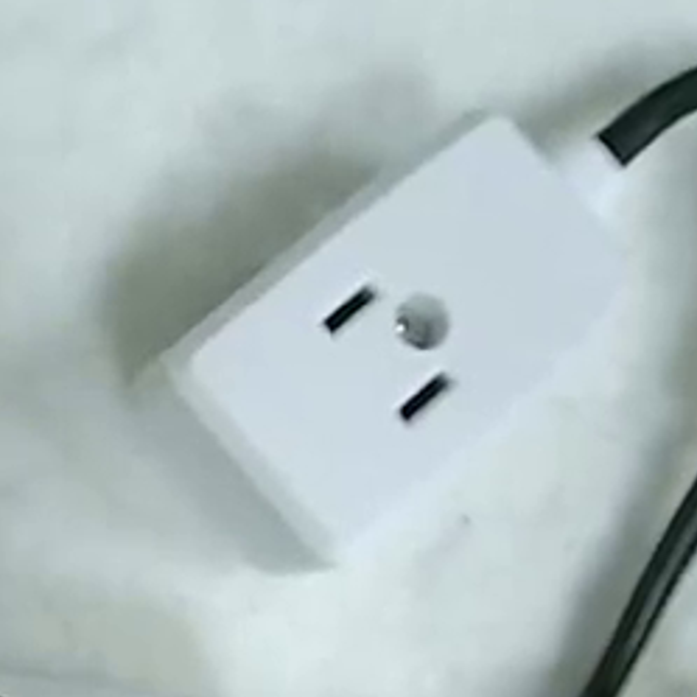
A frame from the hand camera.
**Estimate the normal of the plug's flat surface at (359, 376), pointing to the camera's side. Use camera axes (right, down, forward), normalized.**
x=0.36, y=-0.13, z=-0.92

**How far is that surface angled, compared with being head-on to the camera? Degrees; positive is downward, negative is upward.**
-7

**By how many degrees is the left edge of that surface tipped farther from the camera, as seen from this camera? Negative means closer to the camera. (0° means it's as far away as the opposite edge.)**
-22

